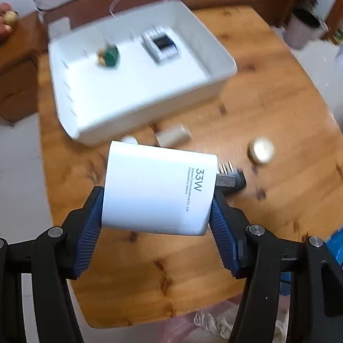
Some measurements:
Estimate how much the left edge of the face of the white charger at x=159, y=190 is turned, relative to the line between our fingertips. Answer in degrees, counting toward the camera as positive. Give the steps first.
Normal (right, down, forward): [0.15, 0.04, -0.99]
Line between the fingertips: [1.00, 0.00, 0.10]
Result: 3
